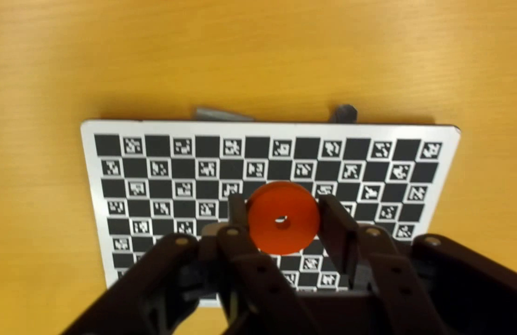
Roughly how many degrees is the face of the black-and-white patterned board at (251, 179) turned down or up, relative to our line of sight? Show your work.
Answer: Normal (right, down, forward): [0.09, 0.44, -0.89]
Result: 28° down
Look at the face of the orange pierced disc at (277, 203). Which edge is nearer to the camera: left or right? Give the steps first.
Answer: Normal (right, down, forward): [0.11, 0.22, -0.97]
Result: the left edge
